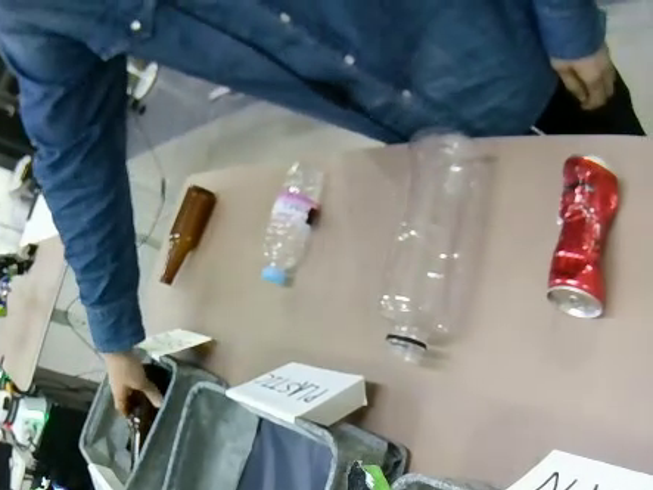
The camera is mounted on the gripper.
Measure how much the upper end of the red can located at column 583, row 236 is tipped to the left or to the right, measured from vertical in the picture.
8 deg to the right.
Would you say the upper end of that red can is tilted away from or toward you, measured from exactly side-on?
Away from me.
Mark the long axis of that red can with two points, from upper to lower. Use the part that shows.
column 591, row 156 and column 570, row 315
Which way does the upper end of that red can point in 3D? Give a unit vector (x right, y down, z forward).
x=0.30, y=-0.90, z=0.31
